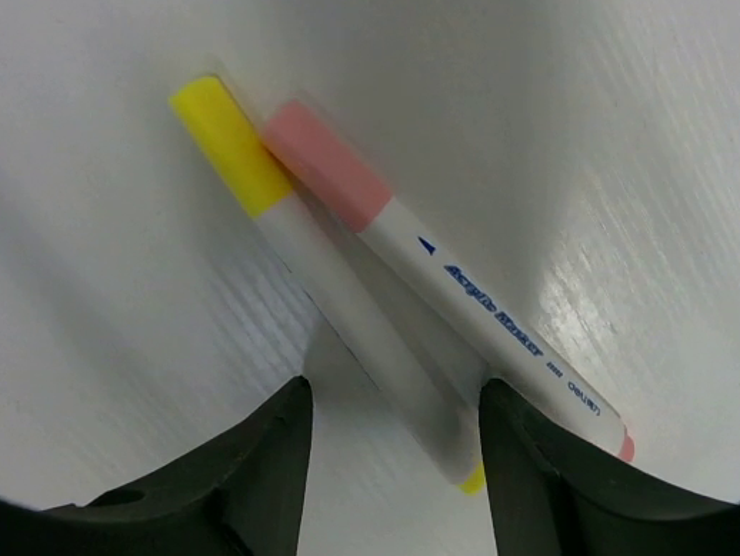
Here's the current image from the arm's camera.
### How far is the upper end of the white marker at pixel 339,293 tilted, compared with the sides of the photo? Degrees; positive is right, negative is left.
-37

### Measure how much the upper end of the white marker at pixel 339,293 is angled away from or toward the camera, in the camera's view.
15 deg toward the camera

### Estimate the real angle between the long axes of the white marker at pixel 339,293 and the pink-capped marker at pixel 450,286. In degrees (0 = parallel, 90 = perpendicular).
12 deg

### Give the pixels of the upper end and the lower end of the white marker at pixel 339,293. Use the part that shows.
184,86 and 484,484

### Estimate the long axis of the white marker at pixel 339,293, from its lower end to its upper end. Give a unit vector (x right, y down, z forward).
(-0.57, -0.79, -0.23)

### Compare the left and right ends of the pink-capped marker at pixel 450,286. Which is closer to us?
the left end

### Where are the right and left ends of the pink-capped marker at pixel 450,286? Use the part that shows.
631,460 and 272,117

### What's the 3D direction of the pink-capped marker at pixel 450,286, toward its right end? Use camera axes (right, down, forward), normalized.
(0.73, 0.67, 0.16)

